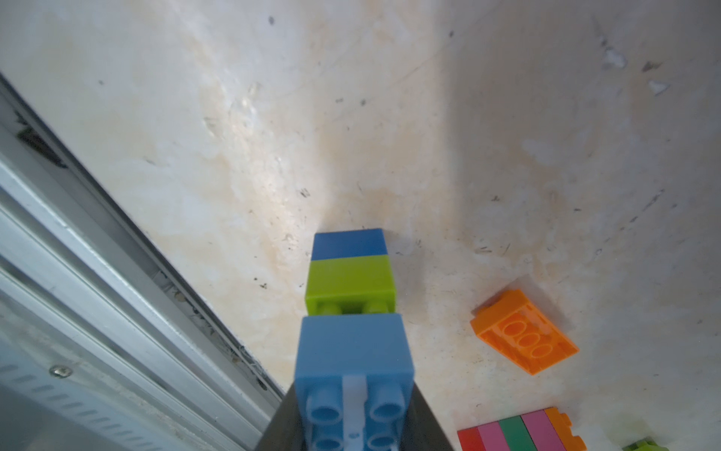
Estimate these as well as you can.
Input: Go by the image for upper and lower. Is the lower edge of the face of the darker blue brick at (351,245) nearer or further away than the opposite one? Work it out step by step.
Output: Normal (right, down, forward): (-0.03, -0.84, -0.55)
Result: nearer
